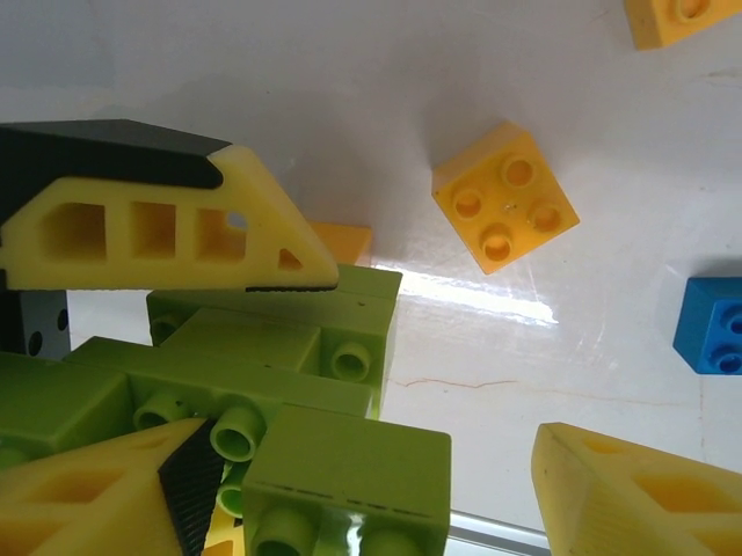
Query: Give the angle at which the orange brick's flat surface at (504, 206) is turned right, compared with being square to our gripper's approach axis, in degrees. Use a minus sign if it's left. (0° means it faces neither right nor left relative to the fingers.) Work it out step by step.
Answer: Normal (right, down, forward): x=-0.12, y=0.39, z=-0.91
Fingers: x=0.01, y=-0.45, z=0.89
Result: -7
